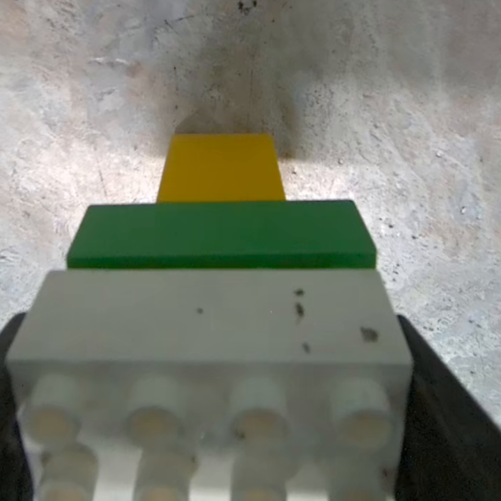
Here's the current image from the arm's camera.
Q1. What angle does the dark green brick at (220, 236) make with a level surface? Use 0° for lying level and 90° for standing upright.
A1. 1°

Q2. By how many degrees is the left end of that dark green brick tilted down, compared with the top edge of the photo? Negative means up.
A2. 0

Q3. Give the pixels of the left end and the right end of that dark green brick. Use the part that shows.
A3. (68, 236) and (374, 237)

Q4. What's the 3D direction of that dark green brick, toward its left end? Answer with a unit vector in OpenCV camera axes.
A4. [-1.00, 0.01, -0.05]

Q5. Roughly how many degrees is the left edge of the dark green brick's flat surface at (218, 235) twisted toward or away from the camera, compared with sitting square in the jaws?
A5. away by 2°

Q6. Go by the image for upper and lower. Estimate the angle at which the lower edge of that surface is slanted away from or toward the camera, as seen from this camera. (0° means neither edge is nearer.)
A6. toward by 50°

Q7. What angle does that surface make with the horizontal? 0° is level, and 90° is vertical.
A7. 83°

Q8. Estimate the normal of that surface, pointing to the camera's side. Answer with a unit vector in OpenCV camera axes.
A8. [0.02, -0.74, -0.67]

